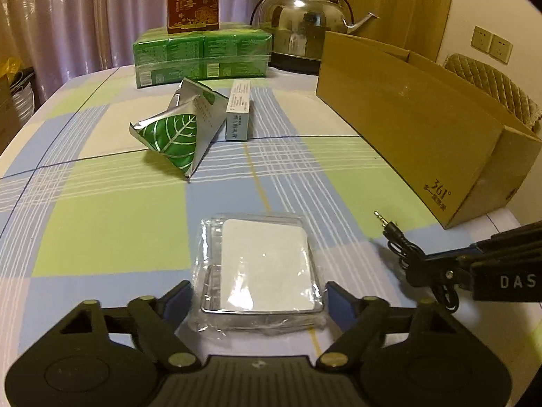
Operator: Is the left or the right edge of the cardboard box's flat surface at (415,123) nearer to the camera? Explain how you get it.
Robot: Normal (right, down, forward): [-0.95, 0.17, -0.27]
Result: Right
